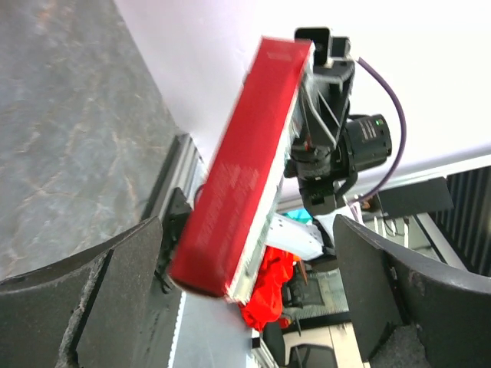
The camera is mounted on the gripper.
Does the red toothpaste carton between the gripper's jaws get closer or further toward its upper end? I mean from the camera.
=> Further
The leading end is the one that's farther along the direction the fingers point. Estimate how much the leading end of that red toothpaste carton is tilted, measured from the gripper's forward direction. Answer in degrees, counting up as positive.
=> 21
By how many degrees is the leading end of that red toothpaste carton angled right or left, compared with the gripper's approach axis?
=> 17° right
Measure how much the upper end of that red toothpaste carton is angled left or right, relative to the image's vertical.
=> 17° right
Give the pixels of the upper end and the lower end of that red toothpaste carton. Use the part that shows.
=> (289, 35) and (207, 297)
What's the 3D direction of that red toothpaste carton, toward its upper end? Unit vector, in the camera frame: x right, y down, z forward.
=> x=0.28, y=-0.91, z=0.31
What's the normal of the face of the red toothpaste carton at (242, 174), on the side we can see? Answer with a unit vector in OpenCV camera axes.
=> x=-0.19, y=-0.39, z=-0.90
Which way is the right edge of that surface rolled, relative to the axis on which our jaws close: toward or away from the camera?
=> Toward
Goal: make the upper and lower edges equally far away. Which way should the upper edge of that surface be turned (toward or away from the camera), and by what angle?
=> Turn it 25° toward the camera
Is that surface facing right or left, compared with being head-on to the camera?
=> Left
